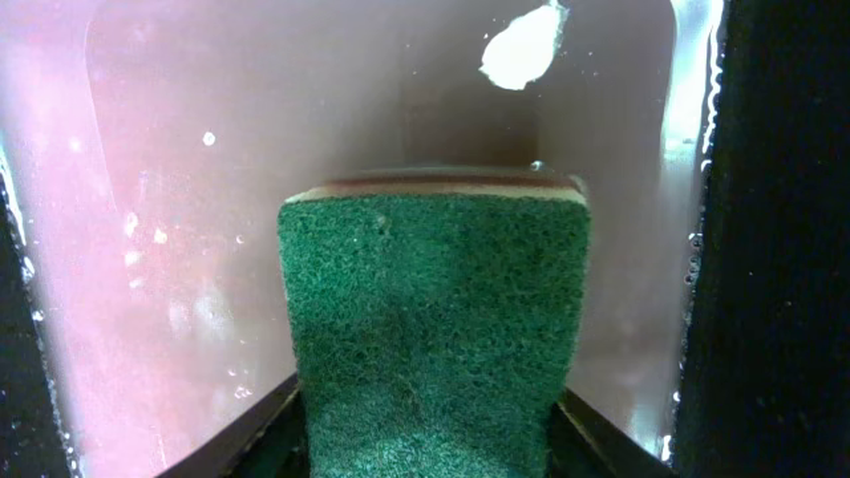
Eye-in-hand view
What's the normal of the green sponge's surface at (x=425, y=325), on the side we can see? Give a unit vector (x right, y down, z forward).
(-0.10, 0.24, -0.97)
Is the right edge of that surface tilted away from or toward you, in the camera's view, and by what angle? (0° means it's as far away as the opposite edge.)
6 deg toward me
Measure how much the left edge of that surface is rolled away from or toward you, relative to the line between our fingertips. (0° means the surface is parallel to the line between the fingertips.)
6 deg away from me
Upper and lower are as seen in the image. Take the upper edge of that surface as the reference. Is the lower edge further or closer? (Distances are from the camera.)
further
